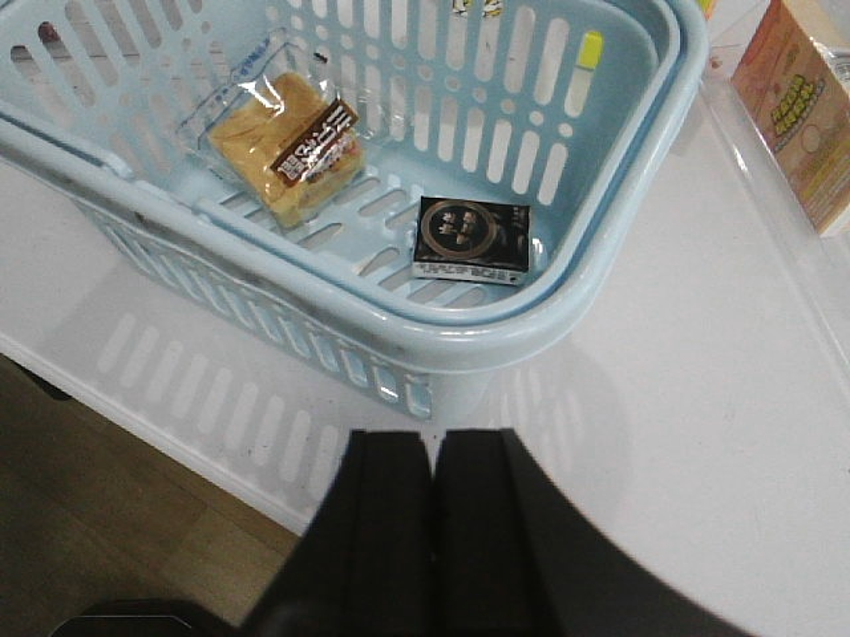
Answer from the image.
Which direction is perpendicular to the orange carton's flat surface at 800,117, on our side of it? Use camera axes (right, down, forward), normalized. x=-0.98, y=0.14, z=-0.09
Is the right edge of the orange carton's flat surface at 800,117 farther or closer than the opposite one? Closer.
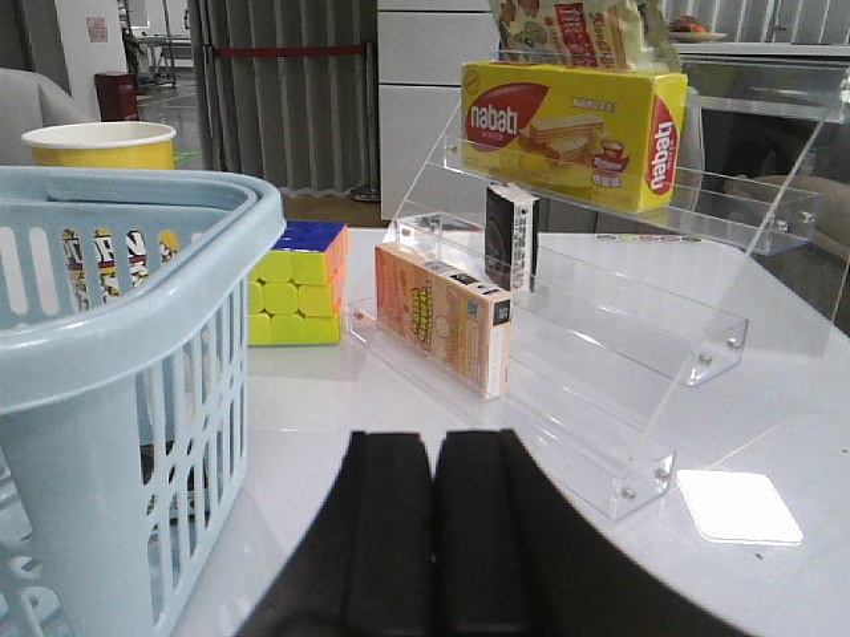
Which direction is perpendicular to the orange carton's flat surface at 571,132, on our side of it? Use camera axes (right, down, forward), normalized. x=-0.81, y=0.25, z=-0.53
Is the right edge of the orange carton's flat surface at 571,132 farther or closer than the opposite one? Closer.
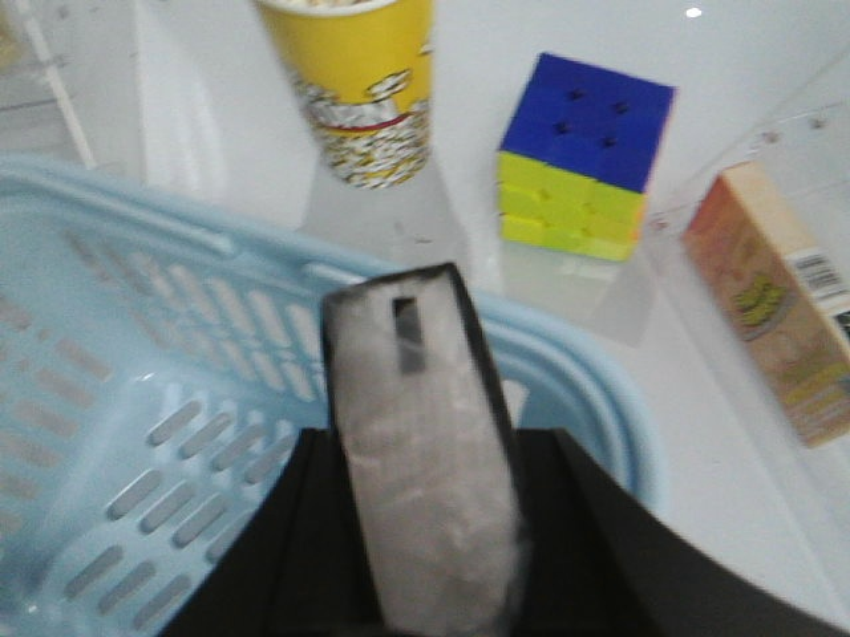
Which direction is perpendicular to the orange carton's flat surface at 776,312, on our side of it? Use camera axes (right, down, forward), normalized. x=-0.94, y=0.32, z=-0.11
